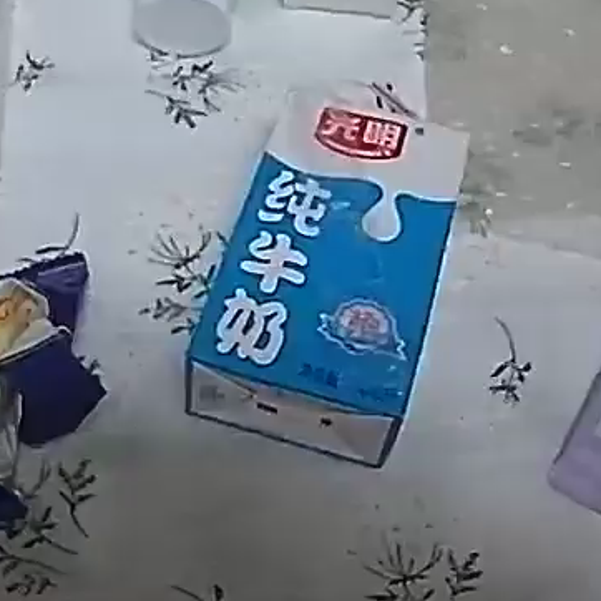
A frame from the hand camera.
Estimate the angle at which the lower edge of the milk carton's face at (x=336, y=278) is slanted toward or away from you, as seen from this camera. toward by 32°
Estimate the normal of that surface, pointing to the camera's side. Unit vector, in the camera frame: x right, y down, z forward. x=0.10, y=-0.50, z=-0.86
